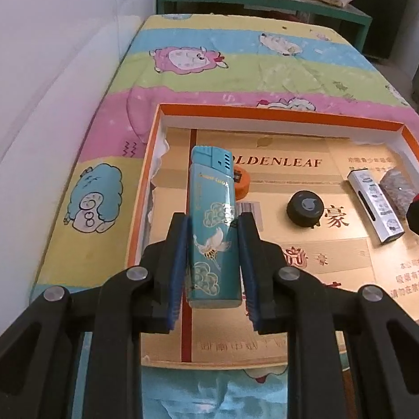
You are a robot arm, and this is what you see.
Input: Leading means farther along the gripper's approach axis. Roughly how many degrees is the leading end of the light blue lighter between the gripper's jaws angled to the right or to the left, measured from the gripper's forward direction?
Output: 2° to the left.
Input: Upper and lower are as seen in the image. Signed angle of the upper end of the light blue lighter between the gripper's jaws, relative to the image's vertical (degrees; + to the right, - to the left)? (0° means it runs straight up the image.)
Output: -2
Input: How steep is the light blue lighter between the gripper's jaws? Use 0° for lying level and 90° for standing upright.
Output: 7°.
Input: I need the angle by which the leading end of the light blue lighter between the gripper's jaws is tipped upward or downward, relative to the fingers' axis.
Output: 36° upward.
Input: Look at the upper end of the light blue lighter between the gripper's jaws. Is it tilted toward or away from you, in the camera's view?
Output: Away from me.
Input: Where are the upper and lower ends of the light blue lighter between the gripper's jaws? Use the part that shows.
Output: (208, 145) and (215, 308)
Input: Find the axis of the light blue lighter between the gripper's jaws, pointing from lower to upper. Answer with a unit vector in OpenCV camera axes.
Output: [-0.03, -0.89, 0.45]
